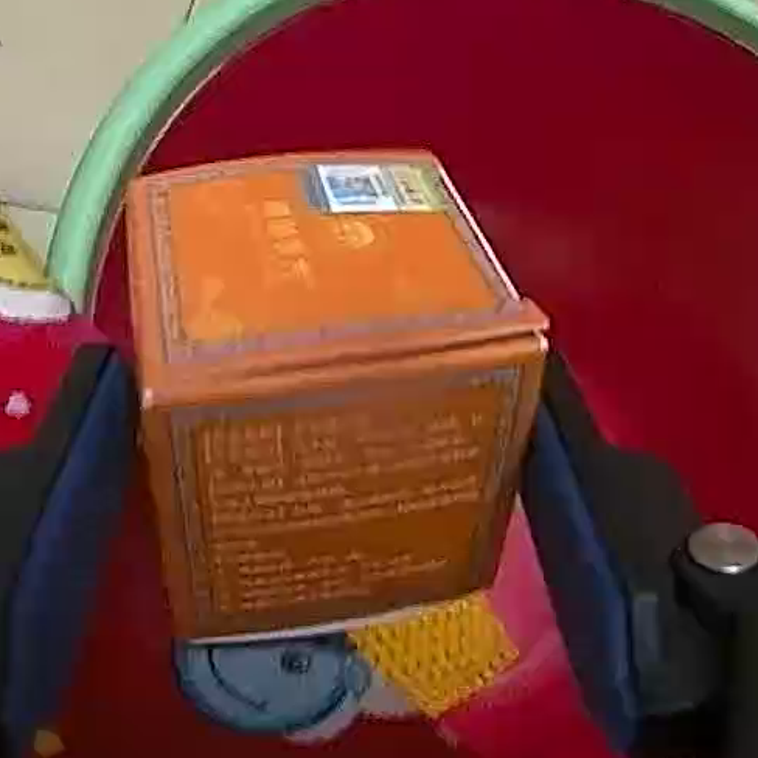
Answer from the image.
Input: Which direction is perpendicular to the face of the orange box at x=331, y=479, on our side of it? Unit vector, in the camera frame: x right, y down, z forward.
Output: (0.21, 0.71, -0.67)
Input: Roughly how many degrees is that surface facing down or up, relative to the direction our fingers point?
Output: Down by 15°.
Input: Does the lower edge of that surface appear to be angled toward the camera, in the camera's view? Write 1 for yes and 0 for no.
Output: 0
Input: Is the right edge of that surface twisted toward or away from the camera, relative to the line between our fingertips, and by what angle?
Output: Away by 10°.
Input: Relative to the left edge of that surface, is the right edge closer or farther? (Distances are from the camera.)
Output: Farther.
